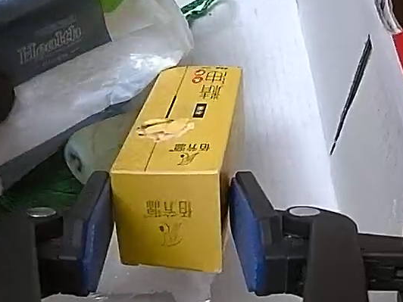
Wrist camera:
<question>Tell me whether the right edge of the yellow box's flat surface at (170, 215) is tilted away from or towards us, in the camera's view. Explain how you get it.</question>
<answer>Normal (right, down, forward): (-0.18, 0.32, -0.93)
Result: towards us</answer>
